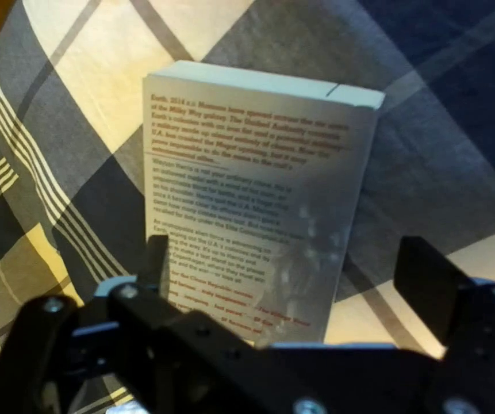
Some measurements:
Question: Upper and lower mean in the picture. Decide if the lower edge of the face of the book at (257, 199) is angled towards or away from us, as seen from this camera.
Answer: away

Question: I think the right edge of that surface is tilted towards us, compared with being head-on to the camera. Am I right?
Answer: yes

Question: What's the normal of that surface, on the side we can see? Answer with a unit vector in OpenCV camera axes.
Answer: (-0.29, 0.39, -0.88)

